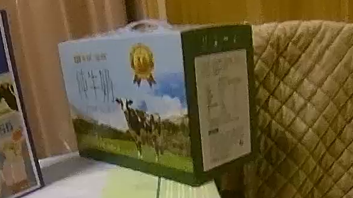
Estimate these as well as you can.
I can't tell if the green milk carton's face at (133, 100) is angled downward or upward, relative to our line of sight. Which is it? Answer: Down
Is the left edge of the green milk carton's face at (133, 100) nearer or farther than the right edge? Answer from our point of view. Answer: Farther
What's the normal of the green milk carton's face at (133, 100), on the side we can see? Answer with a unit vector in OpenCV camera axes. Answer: [-0.72, 0.21, -0.66]
